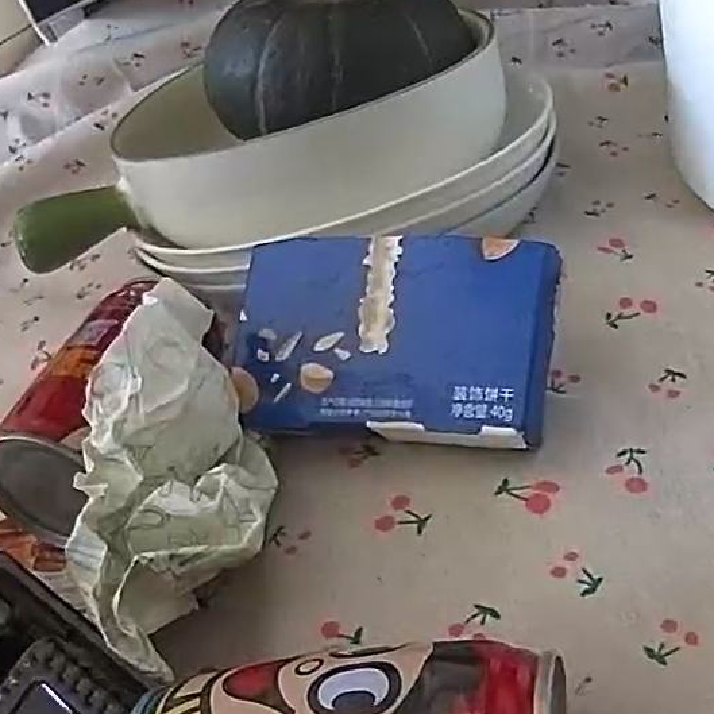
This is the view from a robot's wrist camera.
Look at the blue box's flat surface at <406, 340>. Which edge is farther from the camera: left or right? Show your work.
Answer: Normal (right, down, forward): (-0.36, -0.28, -0.89)
Result: Left
